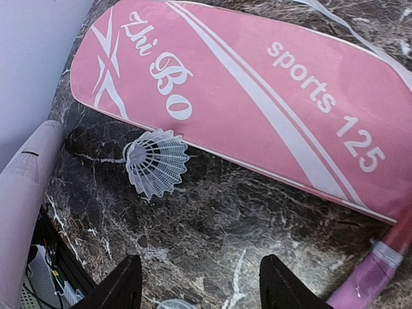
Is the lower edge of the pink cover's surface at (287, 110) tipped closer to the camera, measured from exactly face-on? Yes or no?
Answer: Yes.
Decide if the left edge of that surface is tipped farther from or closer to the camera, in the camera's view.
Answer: Farther.
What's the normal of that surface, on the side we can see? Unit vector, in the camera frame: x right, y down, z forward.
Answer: (-0.54, -0.08, -0.84)
